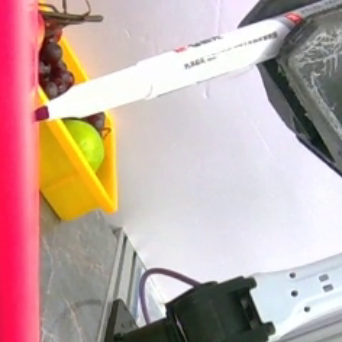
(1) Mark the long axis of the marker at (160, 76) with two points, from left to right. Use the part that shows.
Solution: (35, 118) and (303, 27)
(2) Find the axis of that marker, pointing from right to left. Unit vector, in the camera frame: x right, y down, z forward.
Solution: (-0.85, 0.28, -0.44)
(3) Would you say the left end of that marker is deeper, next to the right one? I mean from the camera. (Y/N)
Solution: N
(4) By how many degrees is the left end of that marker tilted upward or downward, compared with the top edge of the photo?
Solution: Down by 19°.
